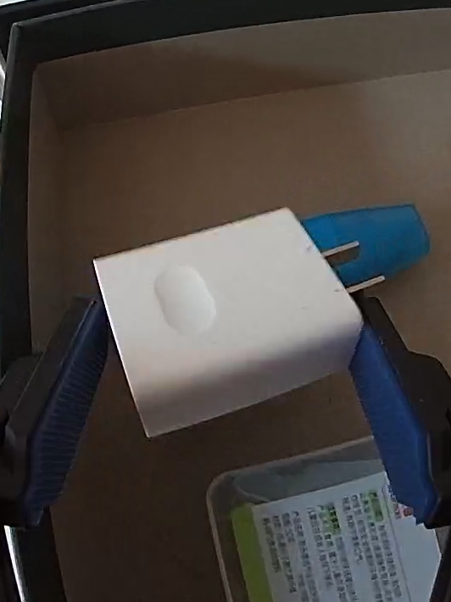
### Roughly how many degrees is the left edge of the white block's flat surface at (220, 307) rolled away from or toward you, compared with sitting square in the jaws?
1 deg away.

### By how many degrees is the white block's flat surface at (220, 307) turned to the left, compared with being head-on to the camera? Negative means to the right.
0

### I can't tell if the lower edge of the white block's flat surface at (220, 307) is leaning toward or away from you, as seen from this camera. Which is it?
Toward.

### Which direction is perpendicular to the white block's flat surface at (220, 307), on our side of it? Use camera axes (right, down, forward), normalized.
x=0.01, y=-0.55, z=-0.84

